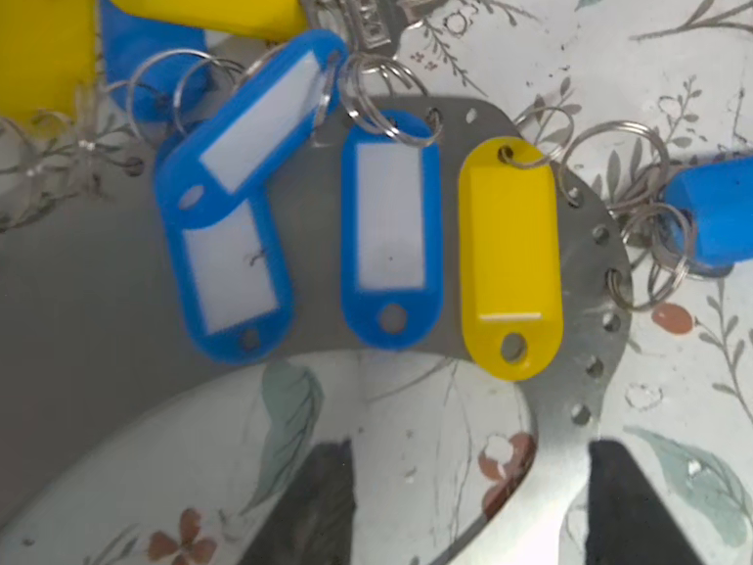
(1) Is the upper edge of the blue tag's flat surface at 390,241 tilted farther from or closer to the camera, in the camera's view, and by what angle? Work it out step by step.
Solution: Normal (right, down, forward): x=-0.04, y=-0.01, z=-1.00
Result: farther from the camera by 4°
